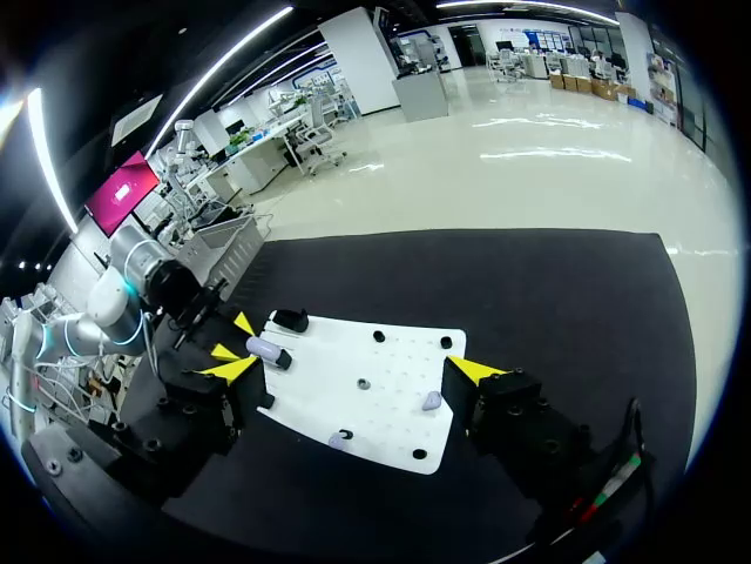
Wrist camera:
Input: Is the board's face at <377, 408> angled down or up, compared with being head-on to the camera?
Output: up
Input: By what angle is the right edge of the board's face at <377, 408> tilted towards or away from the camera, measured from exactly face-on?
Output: towards the camera by 18 degrees
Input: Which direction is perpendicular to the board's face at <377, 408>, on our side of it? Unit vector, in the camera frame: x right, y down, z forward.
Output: (-0.32, -0.62, -0.72)
